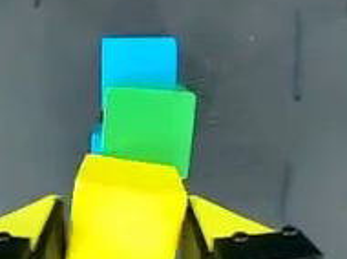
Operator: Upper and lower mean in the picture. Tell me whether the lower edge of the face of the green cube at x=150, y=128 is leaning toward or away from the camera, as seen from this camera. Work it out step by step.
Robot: Normal (right, down, forward): x=0.10, y=0.25, z=-0.96
Result: Away
